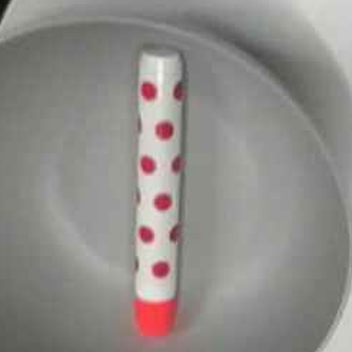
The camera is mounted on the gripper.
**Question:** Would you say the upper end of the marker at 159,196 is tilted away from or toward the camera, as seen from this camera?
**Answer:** Toward the camera

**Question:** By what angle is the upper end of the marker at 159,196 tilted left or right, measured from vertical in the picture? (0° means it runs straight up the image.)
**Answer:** Right by 2°

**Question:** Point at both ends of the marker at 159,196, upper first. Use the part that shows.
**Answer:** 164,49 and 155,338

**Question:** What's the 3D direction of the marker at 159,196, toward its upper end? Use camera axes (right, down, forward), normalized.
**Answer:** x=0.05, y=-0.93, z=-0.35

